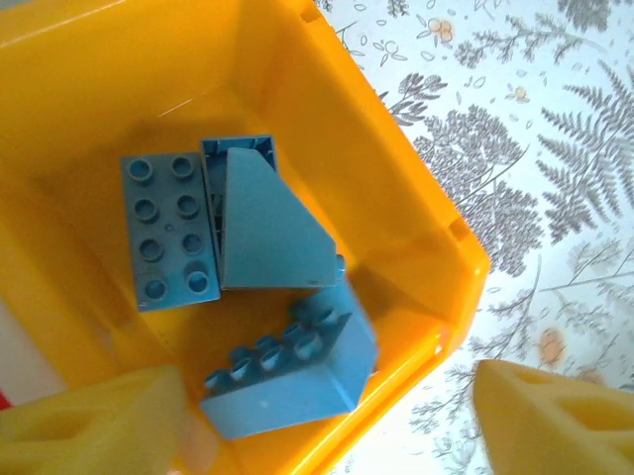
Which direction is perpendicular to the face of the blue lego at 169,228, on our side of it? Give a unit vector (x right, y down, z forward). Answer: (0.28, -0.11, -0.95)
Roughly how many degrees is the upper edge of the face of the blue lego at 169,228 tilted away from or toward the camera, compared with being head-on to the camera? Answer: 8 deg away
